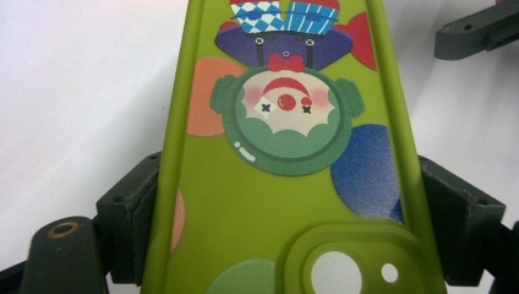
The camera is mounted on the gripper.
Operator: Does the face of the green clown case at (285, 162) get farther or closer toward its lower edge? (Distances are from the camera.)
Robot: closer
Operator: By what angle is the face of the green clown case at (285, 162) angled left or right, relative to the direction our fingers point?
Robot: 1° right
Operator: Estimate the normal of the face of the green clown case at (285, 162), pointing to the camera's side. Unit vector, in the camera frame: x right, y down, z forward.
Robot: x=0.01, y=-0.38, z=-0.93
